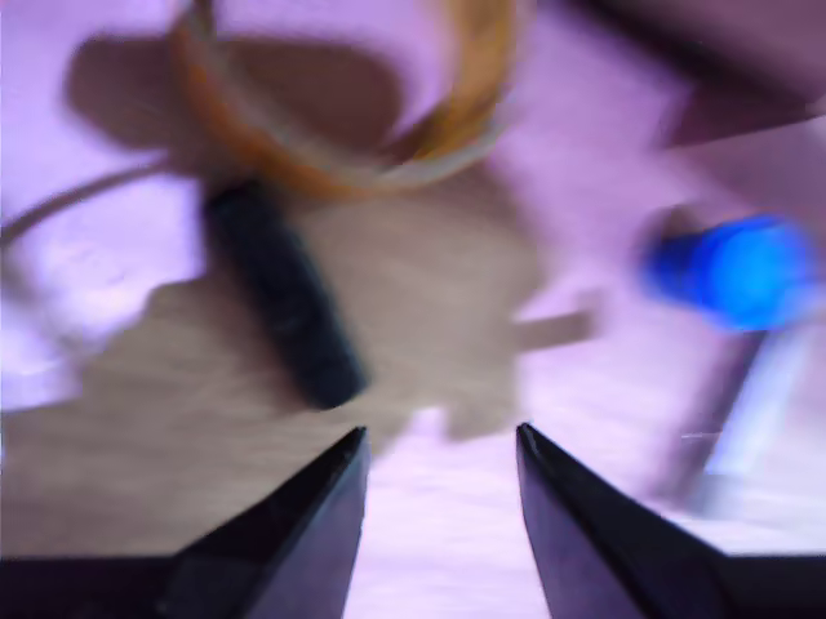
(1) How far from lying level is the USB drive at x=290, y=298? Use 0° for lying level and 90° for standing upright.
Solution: 3 degrees
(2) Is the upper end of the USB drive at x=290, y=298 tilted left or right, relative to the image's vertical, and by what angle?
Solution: Left by 27 degrees
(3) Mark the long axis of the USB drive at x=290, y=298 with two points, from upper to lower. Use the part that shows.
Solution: x=234, y=186 and x=343, y=403
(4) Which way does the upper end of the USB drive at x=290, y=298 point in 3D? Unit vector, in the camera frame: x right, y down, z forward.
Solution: (-0.41, -0.90, -0.17)
